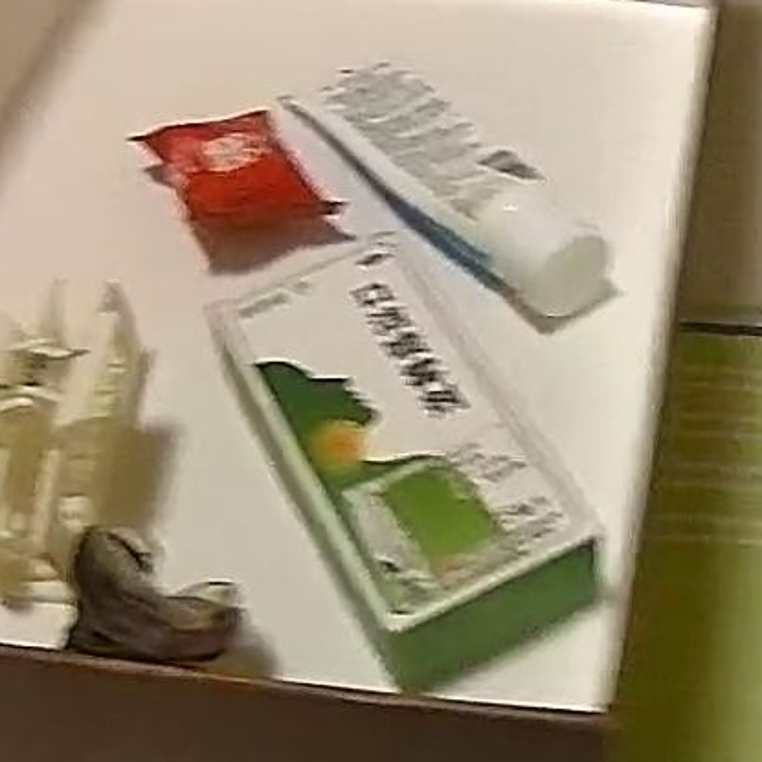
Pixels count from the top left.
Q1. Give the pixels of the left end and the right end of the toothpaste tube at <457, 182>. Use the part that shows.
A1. <317, 62> and <598, 304>

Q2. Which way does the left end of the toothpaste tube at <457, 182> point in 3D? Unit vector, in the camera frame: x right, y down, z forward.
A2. (-0.50, -0.54, 0.68)

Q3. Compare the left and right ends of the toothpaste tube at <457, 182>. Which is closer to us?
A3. The right end.

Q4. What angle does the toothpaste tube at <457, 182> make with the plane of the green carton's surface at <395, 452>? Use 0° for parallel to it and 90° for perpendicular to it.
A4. 7°.

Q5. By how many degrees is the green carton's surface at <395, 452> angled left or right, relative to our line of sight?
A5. Left by 7°.

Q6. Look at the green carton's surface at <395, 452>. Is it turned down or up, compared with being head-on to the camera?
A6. Up.

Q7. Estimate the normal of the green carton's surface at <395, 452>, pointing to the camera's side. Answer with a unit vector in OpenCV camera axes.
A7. (-0.11, -0.63, -0.77)

